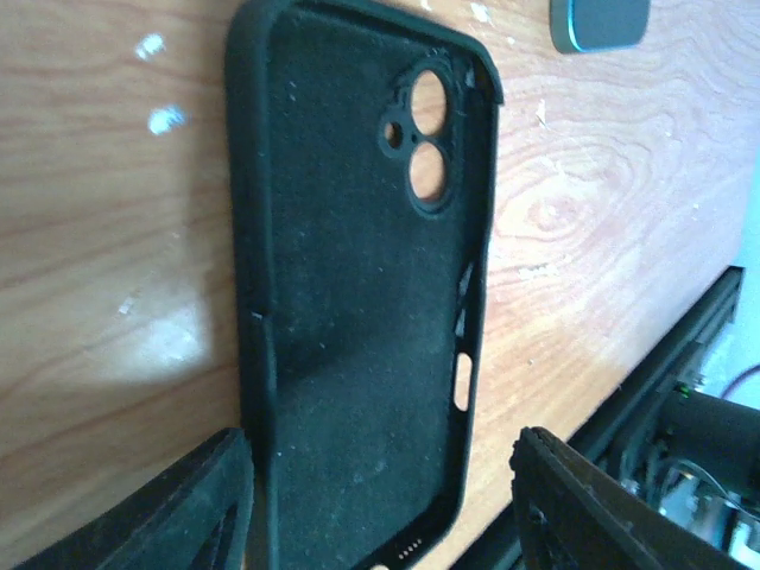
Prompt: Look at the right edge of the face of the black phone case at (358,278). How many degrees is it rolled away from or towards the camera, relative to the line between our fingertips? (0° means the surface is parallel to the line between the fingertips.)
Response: Away by 45 degrees.

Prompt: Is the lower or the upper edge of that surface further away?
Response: Lower.

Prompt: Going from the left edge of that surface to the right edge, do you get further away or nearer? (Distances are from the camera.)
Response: Further away.

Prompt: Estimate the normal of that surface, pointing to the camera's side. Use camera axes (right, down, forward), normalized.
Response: x=0.71, y=0.18, z=-0.68

